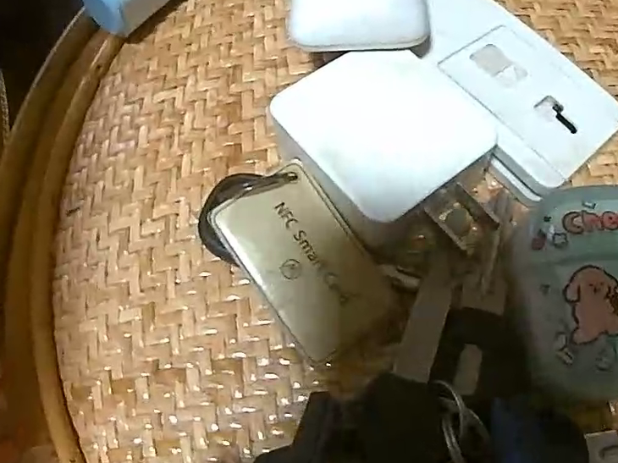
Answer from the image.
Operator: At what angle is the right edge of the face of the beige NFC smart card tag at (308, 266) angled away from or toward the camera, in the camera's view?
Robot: Away from the camera by 1°.
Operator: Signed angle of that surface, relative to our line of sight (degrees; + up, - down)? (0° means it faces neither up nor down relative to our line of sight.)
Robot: 6
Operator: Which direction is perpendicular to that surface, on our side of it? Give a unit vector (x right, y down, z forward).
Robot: [0.02, -0.16, -0.99]
